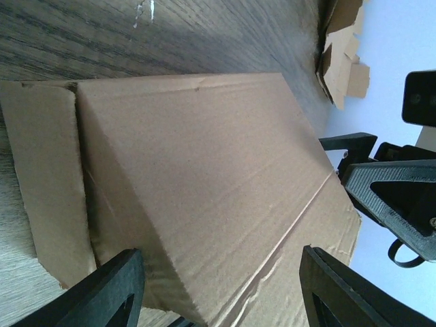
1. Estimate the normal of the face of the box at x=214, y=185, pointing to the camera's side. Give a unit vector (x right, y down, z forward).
(0.67, -0.38, -0.63)
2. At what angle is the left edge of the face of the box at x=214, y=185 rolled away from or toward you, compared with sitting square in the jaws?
44 deg toward me
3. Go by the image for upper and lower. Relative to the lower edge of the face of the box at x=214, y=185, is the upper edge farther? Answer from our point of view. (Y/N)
Y
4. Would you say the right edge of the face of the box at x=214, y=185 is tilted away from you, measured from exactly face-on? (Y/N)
Y
